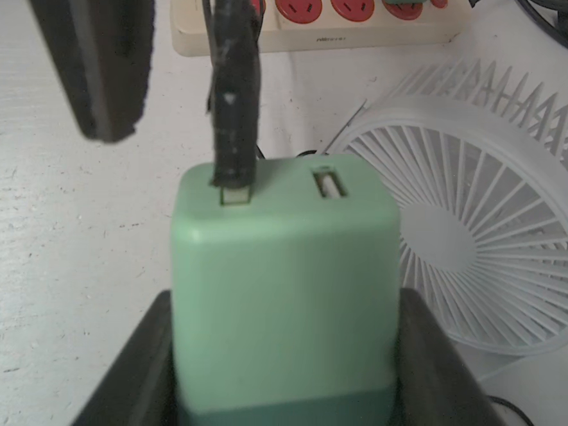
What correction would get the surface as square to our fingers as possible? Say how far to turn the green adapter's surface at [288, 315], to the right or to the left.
Turn it 6° left
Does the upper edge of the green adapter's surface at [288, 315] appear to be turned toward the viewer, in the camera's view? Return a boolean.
True
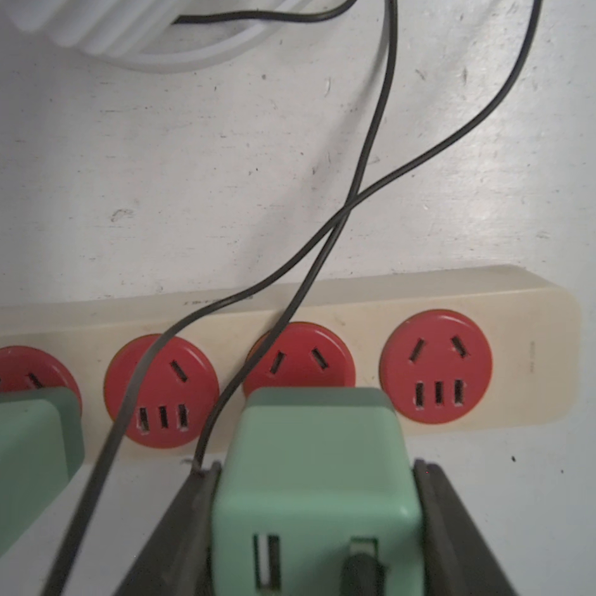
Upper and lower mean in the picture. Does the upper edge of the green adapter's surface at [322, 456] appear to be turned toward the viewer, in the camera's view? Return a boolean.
False
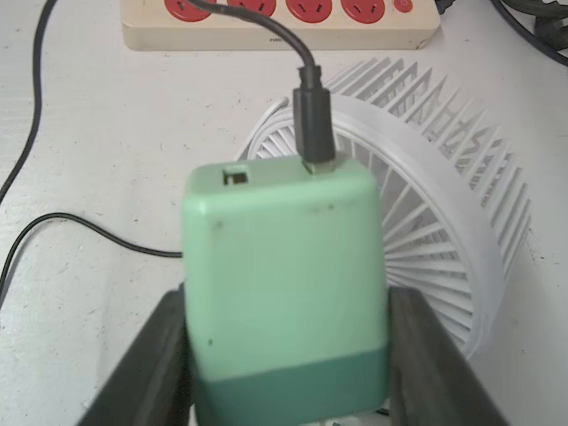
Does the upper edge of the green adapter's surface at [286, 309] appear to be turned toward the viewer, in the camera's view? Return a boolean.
True
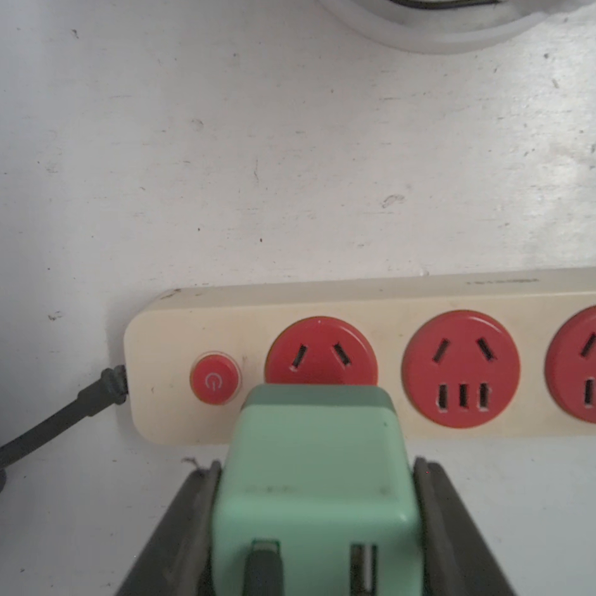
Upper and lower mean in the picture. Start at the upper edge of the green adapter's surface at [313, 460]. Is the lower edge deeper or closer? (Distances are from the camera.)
Closer
